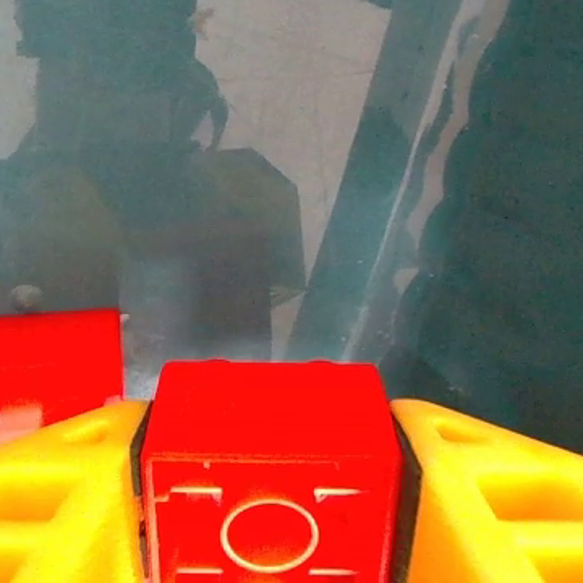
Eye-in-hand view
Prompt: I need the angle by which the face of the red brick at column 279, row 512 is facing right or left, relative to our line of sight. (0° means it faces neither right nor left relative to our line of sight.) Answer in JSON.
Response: {"direction": "right", "degrees": 2}

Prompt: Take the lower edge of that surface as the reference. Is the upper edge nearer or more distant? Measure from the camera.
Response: nearer

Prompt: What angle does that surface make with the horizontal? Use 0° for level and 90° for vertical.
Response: 12 degrees

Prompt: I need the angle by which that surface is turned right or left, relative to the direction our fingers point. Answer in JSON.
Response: {"direction": "right", "degrees": 2}

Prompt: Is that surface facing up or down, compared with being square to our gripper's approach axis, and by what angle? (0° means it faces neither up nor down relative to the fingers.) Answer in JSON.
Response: {"direction": "up", "degrees": 14}

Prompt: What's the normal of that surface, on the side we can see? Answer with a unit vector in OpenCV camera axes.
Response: [0.06, 0.35, -0.94]

